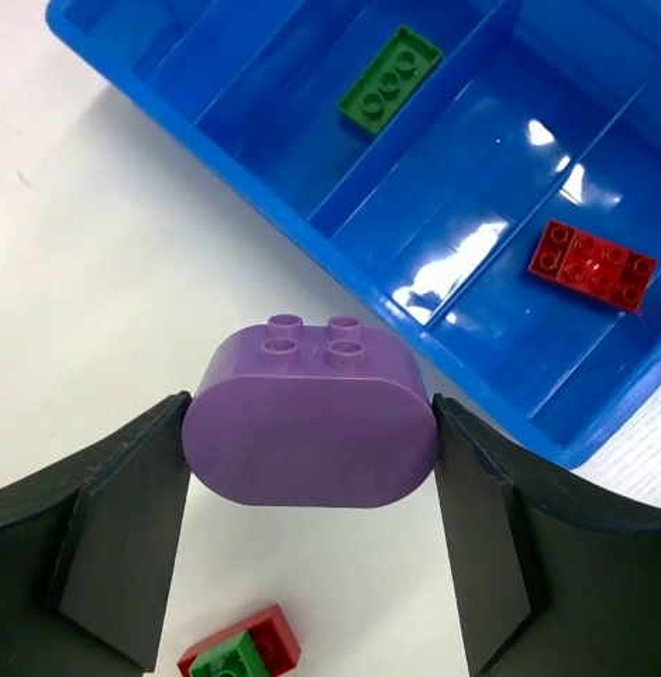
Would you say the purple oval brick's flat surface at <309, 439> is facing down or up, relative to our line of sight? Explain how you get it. Normal (right, down, forward): (0.00, 0.35, -0.94)
Result: Down.
